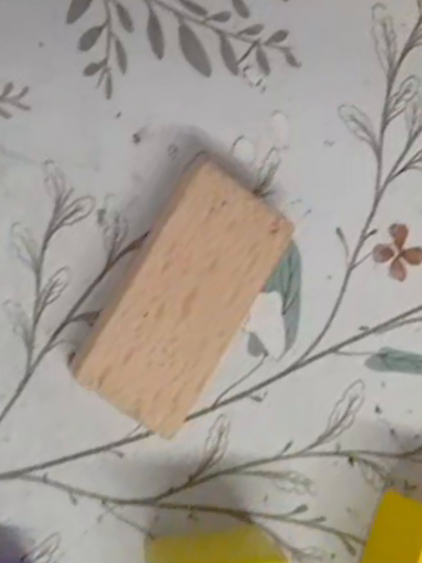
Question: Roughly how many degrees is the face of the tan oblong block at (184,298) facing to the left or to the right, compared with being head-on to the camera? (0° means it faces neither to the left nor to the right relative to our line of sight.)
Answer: Right by 12°

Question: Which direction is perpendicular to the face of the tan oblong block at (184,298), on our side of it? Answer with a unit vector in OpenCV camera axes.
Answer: x=0.23, y=0.05, z=-0.97

